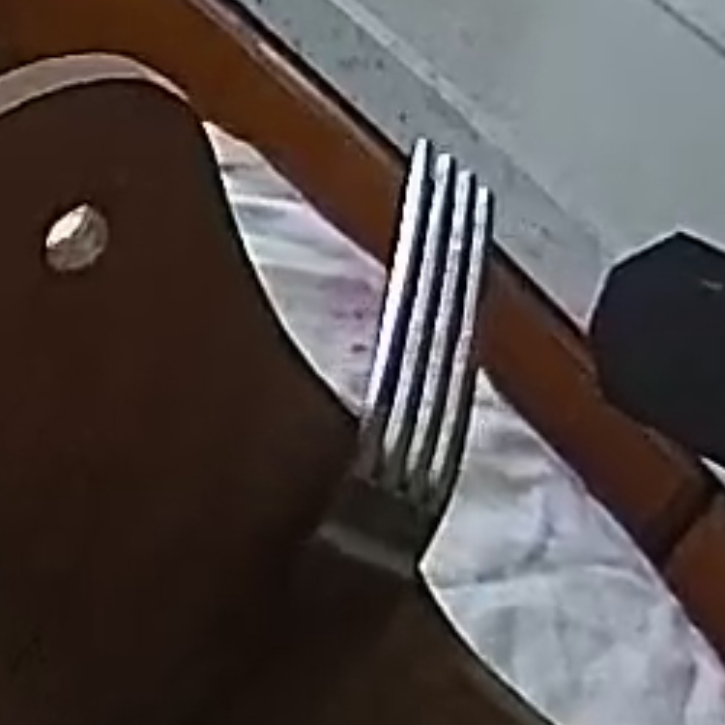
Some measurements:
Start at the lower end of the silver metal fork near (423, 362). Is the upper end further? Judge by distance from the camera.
Yes

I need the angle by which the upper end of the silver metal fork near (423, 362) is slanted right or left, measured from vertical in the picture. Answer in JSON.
{"direction": "right", "degrees": 10}

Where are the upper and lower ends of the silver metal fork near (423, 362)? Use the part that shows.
(456, 149) and (378, 573)

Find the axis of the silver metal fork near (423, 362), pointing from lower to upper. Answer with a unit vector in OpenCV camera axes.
x=0.18, y=-0.96, z=0.22

